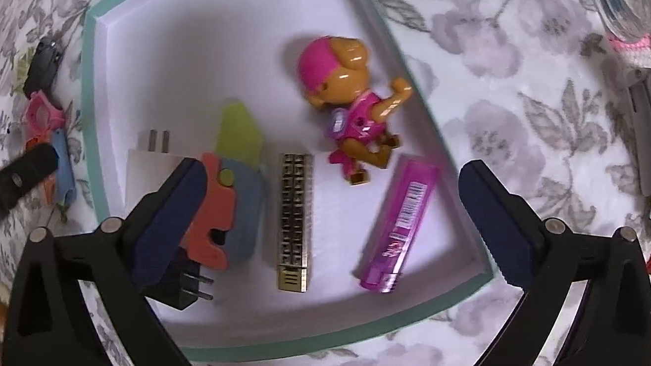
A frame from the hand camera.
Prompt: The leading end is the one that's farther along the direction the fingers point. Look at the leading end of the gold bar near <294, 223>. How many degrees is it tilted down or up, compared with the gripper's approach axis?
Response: up by 55 deg

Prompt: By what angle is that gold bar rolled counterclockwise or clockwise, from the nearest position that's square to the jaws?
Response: clockwise by 4 deg

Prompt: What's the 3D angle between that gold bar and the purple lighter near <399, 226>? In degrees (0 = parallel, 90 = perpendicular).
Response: 16 deg

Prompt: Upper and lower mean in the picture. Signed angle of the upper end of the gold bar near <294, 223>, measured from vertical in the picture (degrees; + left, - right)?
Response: -3

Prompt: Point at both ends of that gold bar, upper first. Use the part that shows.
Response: <299, 153> and <291, 292>

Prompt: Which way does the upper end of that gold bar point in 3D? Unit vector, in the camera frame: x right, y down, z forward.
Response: [0.05, -1.00, -0.02]

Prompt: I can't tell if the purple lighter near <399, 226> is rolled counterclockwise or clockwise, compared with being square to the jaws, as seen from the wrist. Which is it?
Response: clockwise

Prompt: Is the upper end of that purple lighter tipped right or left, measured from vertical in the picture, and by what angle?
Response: right by 20 deg

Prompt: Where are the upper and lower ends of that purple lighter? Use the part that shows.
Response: <420, 157> and <373, 292>

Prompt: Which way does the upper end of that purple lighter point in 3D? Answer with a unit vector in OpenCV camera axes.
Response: [0.32, -0.94, -0.06]

